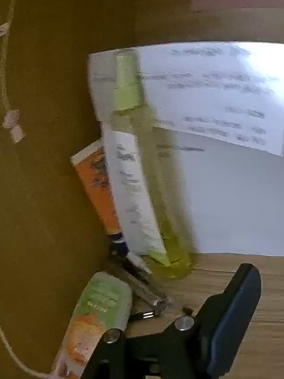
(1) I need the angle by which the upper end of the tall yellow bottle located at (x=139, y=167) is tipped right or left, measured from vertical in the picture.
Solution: 13° left.
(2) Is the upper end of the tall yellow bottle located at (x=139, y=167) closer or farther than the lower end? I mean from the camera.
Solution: Closer.
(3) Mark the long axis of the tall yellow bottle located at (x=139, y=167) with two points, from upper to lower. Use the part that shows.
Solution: (x=124, y=50) and (x=177, y=279)
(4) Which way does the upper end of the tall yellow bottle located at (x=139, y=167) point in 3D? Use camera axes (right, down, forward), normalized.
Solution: (-0.28, -0.88, -0.38)
